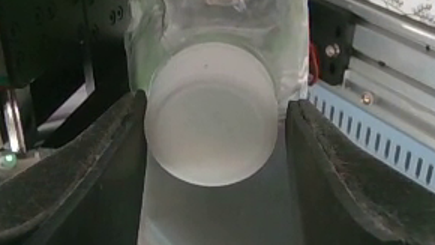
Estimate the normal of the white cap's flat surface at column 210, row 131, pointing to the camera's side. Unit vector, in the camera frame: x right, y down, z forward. [0.02, 0.37, -0.93]
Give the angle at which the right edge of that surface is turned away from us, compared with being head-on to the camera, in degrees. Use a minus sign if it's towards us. 0
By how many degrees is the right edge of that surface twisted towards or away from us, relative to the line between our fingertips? Away from us by 2 degrees
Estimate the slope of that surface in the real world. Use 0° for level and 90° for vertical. 56 degrees
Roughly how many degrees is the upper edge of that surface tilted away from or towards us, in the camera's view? Towards us by 23 degrees
